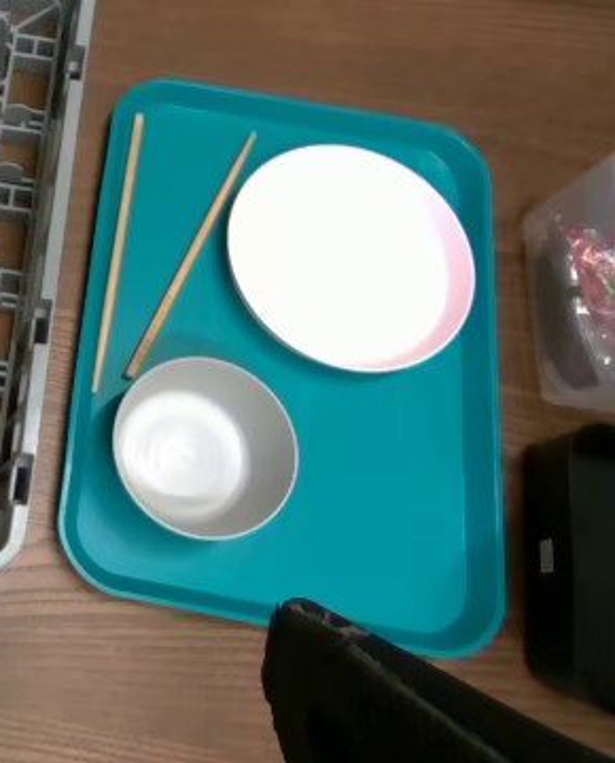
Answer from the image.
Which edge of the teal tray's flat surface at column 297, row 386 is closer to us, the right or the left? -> left
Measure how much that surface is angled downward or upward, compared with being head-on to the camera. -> up by 17 degrees
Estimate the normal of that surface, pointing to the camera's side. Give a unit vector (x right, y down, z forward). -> [0.48, -0.26, -0.84]
